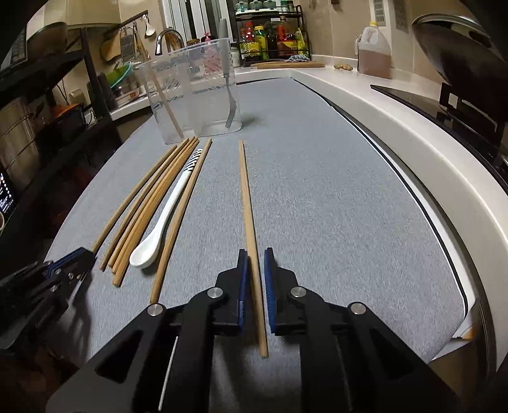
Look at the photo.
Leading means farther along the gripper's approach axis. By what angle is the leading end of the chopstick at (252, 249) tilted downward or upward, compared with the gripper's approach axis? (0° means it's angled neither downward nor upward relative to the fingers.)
up by 29°
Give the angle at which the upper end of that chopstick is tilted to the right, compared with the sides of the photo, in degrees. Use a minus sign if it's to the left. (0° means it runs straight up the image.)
-7
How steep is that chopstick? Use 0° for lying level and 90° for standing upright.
1°
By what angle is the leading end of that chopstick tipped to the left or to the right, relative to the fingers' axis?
left by 7°
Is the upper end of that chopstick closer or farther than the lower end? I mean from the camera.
farther
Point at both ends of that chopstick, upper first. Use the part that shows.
(240, 140) and (265, 357)
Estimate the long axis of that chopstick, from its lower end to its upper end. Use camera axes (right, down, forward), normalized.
[-0.10, -0.69, 0.72]
